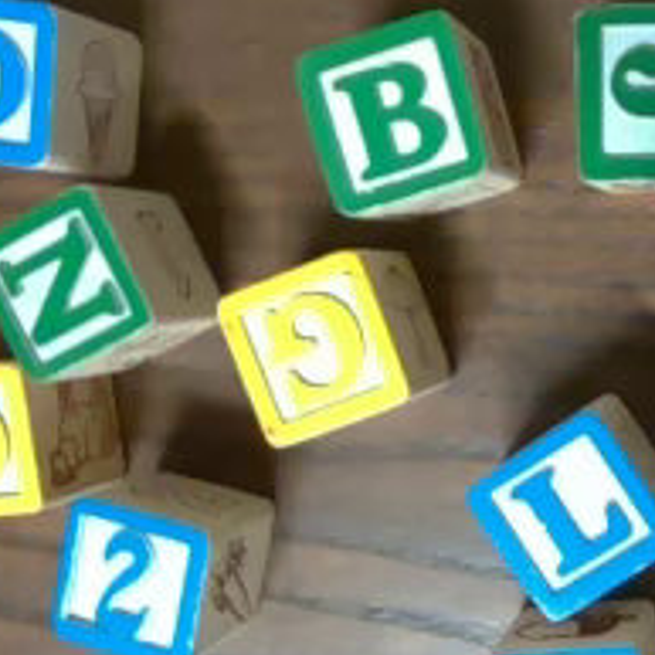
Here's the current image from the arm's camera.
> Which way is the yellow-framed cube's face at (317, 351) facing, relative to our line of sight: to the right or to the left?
to the left
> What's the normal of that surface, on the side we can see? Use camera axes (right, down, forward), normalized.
[-0.37, 0.06, -0.93]
